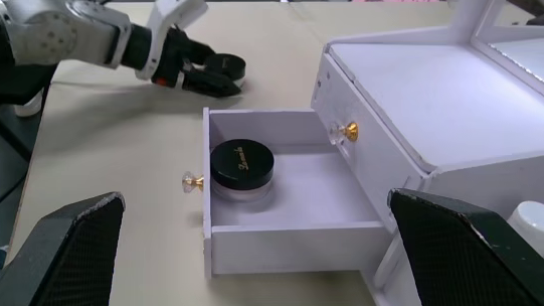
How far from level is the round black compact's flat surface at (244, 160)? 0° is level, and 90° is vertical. 4 deg
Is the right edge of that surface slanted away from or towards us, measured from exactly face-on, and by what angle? away by 4 deg
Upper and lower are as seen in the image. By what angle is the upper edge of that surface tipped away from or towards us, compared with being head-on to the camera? away by 46 deg
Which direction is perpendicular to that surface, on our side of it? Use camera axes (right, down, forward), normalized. x=0.10, y=-0.73, z=-0.68
